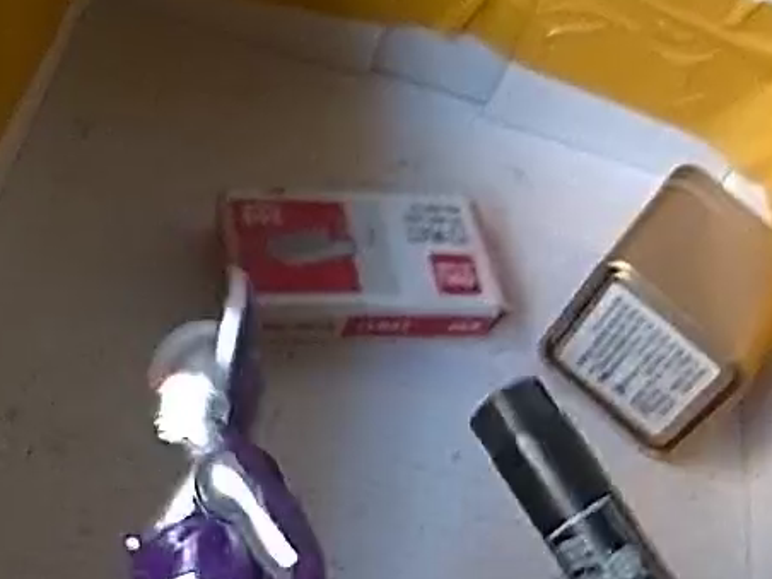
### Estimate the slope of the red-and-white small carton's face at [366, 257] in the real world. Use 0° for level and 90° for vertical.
1 deg

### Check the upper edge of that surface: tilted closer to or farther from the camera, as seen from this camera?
Farther from the camera

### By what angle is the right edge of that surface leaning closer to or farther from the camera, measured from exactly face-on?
Farther from the camera by 21 deg

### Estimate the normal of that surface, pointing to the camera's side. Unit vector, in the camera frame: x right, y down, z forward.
[0.31, -0.53, -0.79]

